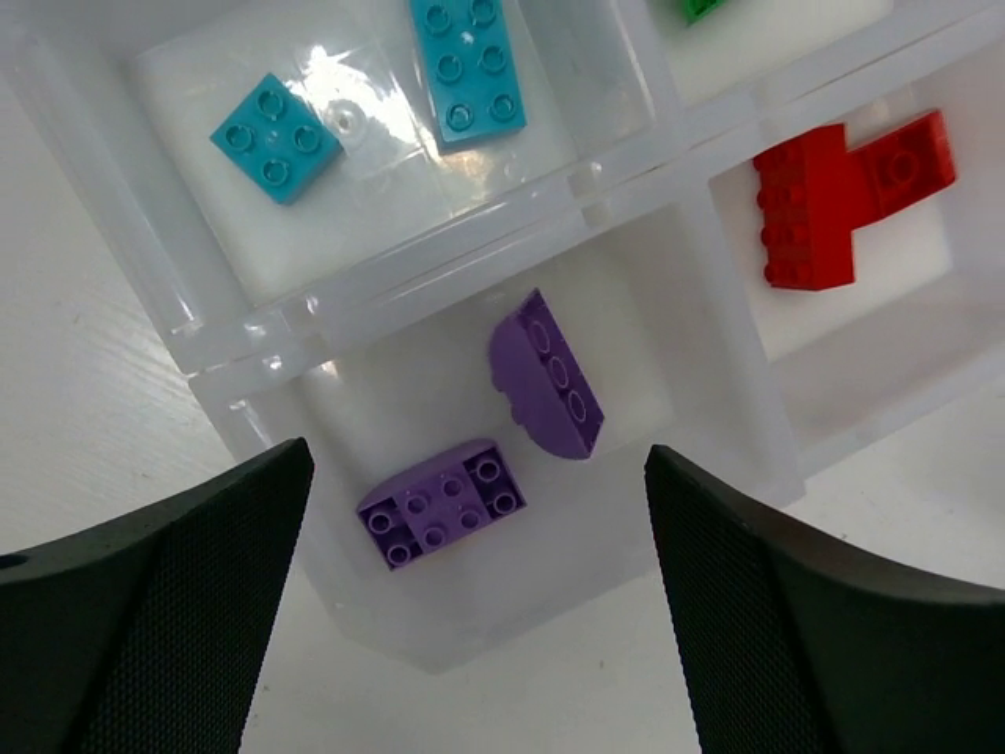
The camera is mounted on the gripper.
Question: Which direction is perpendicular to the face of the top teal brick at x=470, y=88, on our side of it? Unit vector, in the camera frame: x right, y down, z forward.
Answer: x=0.12, y=0.27, z=-0.96

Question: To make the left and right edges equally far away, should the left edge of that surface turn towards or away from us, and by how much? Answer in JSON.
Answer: {"turn": "away", "degrees": 4}

